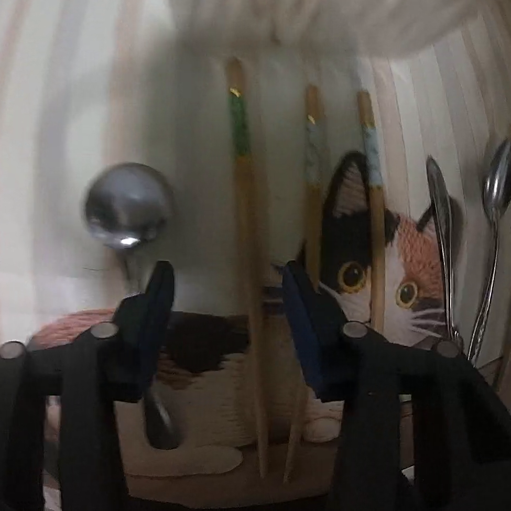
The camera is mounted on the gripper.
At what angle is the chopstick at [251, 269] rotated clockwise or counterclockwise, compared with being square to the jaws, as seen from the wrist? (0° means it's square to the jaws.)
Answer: 5° CCW
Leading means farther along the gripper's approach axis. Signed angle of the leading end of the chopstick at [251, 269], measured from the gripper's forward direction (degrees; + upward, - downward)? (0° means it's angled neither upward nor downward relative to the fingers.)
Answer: 68
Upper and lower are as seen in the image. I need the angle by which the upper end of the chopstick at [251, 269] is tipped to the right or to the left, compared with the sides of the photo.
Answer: 4° left
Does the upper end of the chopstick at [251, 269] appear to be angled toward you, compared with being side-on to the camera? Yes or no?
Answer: Yes
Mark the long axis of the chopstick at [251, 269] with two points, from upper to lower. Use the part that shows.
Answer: [233, 58] and [263, 477]
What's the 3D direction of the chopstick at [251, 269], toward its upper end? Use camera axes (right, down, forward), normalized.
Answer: (-0.08, -0.99, -0.11)
